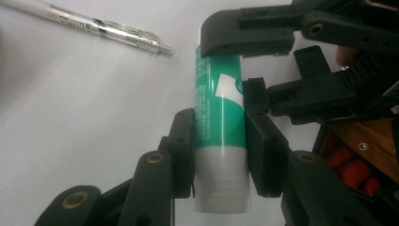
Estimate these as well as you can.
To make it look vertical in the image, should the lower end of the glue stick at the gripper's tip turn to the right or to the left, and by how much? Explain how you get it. Ends: lower (220, 213); upper (221, 45)
Result: 0 degrees
